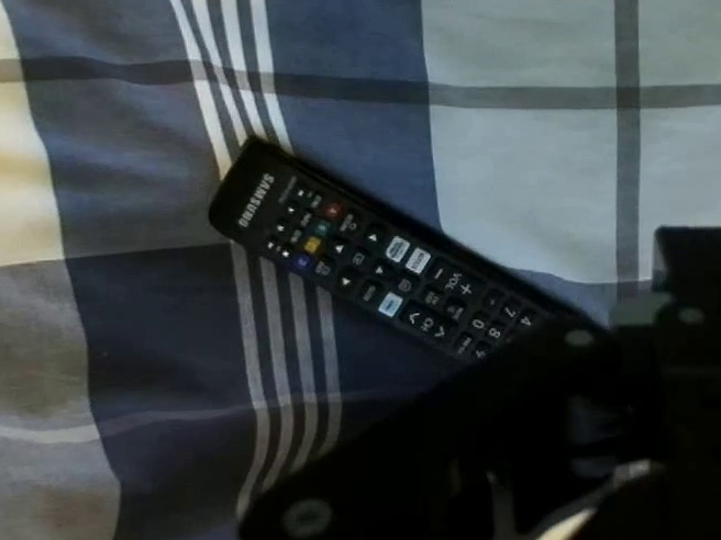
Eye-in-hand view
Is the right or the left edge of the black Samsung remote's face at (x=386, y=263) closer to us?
Right

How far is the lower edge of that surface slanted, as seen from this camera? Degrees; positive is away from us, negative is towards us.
21

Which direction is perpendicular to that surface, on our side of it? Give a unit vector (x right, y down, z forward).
[-0.17, 0.36, -0.92]

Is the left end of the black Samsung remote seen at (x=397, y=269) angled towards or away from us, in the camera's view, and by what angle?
Towards by 4 degrees

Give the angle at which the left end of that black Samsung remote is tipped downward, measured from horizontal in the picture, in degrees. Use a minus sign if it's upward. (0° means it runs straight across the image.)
-26

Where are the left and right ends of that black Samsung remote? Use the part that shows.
(x=220, y=184) and (x=563, y=350)

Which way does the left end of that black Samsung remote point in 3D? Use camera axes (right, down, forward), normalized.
[-0.89, -0.45, -0.02]

